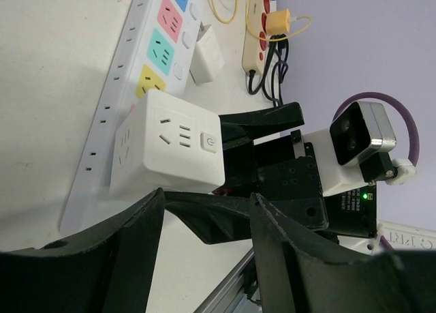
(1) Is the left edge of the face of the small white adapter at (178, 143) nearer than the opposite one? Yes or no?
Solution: Yes.
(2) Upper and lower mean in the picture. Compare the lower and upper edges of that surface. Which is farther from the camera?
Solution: Upper.
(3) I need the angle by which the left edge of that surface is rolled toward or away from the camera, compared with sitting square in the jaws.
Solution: Toward by 37 degrees.
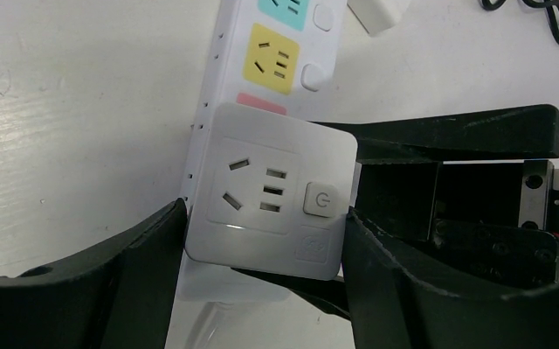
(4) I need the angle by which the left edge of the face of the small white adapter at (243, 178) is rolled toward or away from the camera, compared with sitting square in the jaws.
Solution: Toward by 16 degrees.
